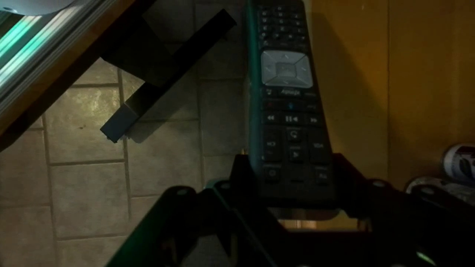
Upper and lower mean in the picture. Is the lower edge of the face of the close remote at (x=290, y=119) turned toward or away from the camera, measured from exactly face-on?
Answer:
toward
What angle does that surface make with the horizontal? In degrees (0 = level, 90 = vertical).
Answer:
34°
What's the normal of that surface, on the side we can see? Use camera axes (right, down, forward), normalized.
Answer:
x=0.07, y=-0.52, z=-0.85
